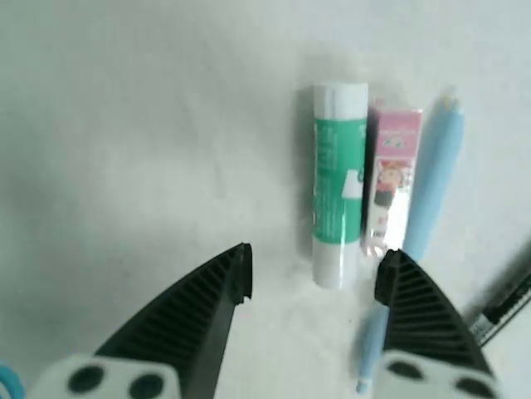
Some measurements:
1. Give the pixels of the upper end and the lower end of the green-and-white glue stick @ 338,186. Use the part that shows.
342,81 and 335,289
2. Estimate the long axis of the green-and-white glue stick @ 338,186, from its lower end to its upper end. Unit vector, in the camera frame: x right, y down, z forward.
x=-0.05, y=-0.91, z=-0.41
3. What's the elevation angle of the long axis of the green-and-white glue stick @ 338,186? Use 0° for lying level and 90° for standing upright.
4 degrees
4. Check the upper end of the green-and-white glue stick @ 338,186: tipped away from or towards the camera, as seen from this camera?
towards
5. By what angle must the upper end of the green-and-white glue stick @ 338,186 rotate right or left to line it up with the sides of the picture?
turn it 2 degrees left
